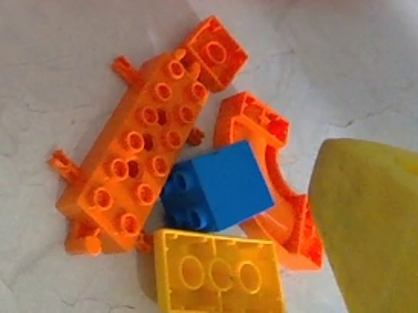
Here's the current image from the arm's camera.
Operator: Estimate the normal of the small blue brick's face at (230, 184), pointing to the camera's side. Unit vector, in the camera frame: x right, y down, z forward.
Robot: (0.64, -0.22, -0.74)
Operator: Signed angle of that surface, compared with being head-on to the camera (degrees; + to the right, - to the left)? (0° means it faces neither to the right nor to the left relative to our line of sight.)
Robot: 42
